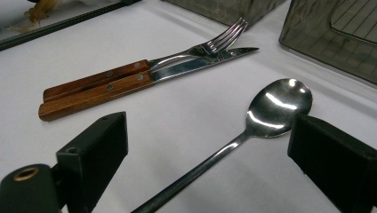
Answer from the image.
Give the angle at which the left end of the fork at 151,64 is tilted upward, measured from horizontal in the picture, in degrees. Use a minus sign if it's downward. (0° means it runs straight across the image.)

-16

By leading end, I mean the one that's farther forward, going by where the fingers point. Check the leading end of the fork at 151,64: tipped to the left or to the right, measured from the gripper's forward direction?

Right

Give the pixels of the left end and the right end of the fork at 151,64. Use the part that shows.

41,96 and 250,35

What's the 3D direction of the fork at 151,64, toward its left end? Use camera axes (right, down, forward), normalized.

[-0.93, 0.32, -0.19]

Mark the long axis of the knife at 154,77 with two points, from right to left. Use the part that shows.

257,45 and 37,113

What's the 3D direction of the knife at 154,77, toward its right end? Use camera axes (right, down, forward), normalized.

[0.93, -0.32, 0.17]

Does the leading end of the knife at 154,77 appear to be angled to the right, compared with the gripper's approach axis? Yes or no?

Yes

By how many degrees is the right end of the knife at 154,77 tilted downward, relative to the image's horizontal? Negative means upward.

-17

